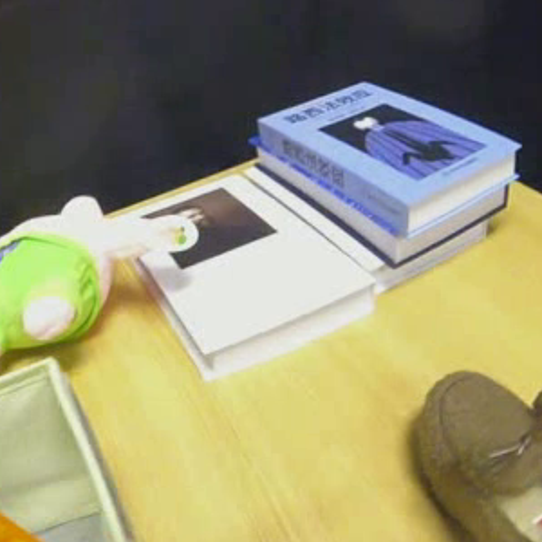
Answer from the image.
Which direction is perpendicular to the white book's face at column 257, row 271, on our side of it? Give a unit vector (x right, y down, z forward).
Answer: [-0.06, -0.80, -0.60]
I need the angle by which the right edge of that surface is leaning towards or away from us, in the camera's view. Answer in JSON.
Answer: {"direction": "towards", "degrees": 7}
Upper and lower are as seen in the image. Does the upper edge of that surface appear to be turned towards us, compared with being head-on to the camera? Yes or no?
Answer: No
